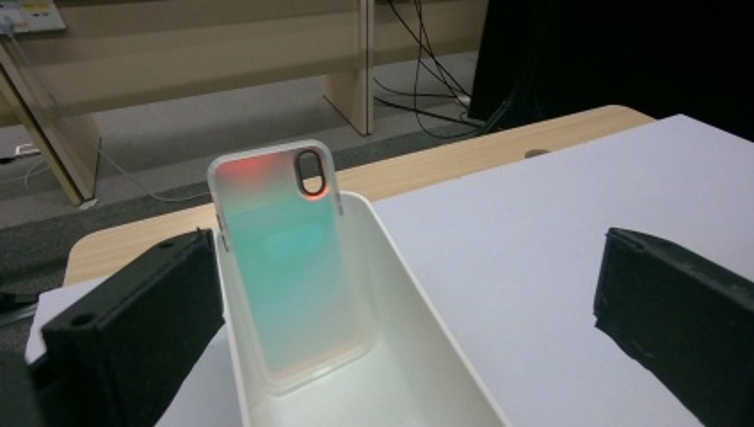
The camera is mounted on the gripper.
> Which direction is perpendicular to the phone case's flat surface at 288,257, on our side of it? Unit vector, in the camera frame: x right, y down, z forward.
[0.43, 0.25, -0.87]
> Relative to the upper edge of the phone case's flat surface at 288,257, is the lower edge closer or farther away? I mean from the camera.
Farther away
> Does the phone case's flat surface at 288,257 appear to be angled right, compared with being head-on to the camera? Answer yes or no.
Yes
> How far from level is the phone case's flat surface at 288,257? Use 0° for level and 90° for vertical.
69°
